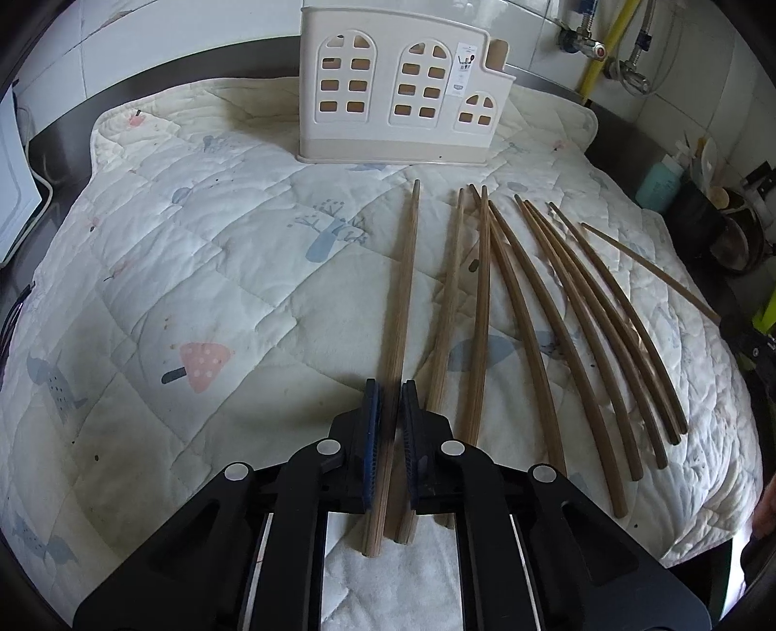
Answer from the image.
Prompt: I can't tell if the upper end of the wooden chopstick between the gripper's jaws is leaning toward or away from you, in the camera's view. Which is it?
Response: away

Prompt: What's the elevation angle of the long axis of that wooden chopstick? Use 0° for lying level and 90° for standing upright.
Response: 0°

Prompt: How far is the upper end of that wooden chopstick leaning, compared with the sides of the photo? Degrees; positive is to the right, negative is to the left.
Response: 7

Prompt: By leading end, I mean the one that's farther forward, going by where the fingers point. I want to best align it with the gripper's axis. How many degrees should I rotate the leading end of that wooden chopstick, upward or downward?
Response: turn it down by 39°

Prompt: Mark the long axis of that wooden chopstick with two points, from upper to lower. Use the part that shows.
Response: 416,179 and 371,557

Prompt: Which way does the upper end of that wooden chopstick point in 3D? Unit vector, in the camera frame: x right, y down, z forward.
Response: x=0.12, y=-0.81, z=0.58

